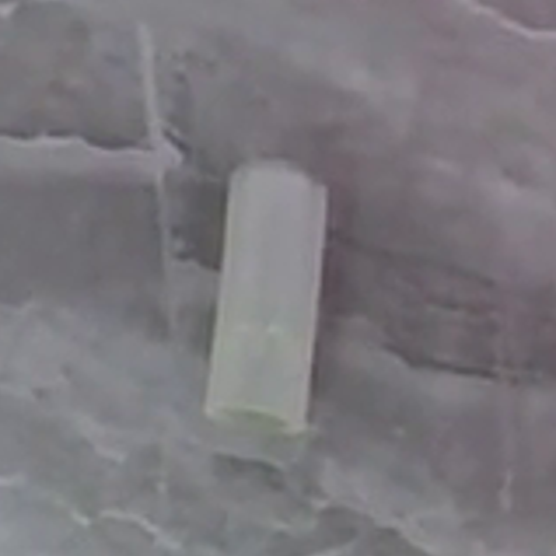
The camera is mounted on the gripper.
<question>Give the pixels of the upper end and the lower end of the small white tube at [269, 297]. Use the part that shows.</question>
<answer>[279, 162] and [253, 432]</answer>
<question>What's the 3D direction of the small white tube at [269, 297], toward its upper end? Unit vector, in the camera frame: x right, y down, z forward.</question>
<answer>[0.12, -0.97, 0.23]</answer>
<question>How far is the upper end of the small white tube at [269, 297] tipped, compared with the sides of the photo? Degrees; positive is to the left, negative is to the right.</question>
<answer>-6</answer>
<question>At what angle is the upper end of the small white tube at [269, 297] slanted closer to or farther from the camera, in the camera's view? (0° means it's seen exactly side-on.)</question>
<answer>13 degrees farther.</answer>
